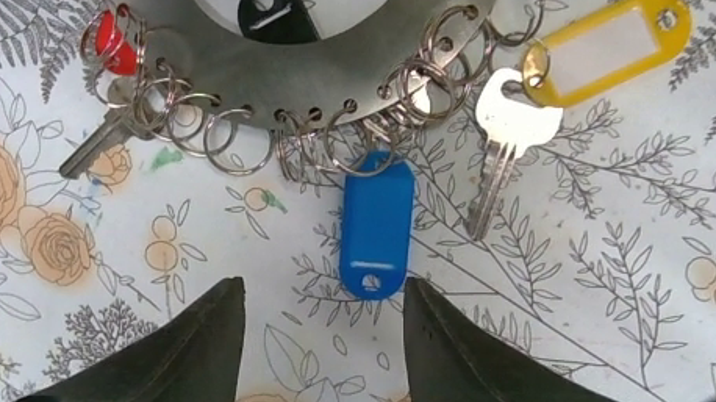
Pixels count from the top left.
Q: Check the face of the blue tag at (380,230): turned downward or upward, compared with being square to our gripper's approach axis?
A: Up.
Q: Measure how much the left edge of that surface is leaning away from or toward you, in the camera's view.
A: 4° away.
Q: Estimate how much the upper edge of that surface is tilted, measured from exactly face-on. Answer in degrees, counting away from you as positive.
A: -8
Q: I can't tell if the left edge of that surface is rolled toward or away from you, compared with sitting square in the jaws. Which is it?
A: Away.
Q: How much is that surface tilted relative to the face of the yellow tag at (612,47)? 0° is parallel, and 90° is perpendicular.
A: 2°.
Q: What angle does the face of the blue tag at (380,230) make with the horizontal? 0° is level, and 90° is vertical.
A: 4°.
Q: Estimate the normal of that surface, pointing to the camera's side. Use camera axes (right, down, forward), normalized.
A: [-0.10, 0.09, -0.99]
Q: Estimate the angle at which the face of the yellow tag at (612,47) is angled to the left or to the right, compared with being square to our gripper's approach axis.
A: 14° left.
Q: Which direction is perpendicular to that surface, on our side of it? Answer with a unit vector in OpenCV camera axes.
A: [-0.14, 0.10, -0.99]
